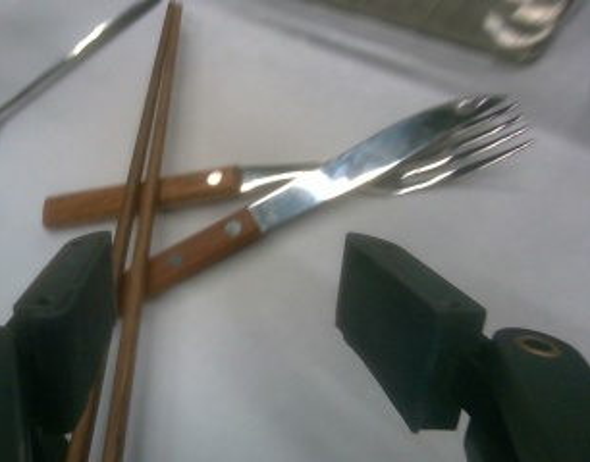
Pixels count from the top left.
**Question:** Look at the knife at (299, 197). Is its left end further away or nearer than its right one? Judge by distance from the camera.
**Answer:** Nearer.

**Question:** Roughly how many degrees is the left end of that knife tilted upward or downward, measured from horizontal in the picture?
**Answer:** 28 deg downward.

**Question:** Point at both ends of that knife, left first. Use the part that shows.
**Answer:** (141, 282) and (498, 89)

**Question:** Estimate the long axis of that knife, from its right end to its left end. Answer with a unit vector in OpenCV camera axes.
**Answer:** (-0.86, 0.48, -0.18)

